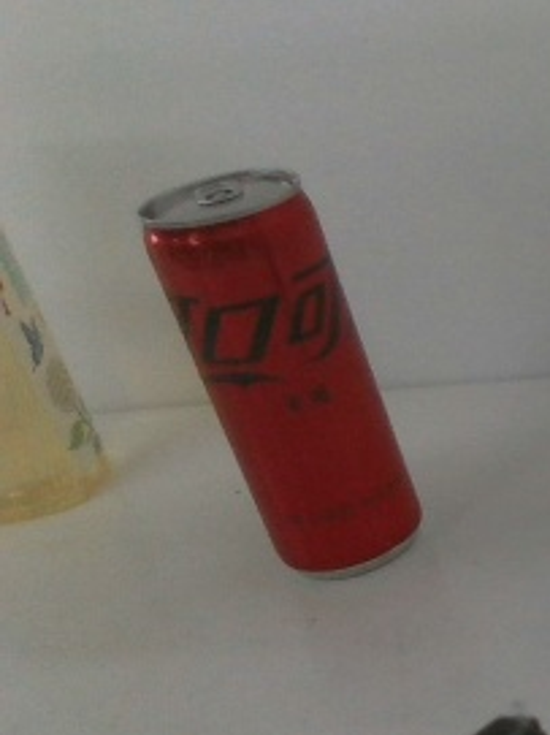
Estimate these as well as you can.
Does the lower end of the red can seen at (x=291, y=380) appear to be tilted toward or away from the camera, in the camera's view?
away
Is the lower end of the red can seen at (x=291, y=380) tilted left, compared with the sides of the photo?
no
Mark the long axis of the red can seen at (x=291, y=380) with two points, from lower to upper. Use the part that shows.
(x=362, y=570) and (x=216, y=177)
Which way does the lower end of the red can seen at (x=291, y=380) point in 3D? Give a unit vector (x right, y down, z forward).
(0.29, 0.89, 0.35)
